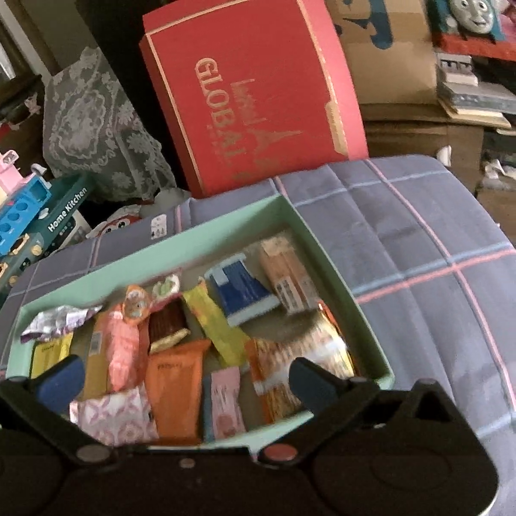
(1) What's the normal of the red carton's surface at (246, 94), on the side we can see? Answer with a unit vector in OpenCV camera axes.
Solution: x=-0.13, y=0.48, z=-0.87
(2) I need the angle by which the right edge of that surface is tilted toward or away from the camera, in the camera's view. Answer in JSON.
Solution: {"direction": "toward", "degrees": 8}
